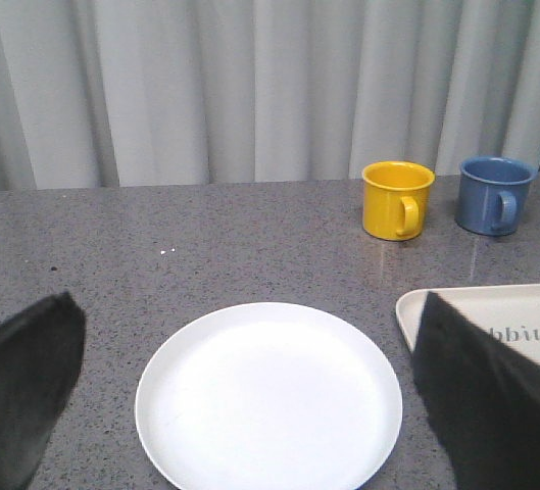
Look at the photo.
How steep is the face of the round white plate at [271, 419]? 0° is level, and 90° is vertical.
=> 1 degree
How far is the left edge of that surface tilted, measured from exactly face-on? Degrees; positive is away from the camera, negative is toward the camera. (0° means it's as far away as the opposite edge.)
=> 1
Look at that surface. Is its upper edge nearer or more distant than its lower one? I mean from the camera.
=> more distant
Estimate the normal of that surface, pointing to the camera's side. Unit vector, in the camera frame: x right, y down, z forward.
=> (-0.02, -0.86, -0.51)
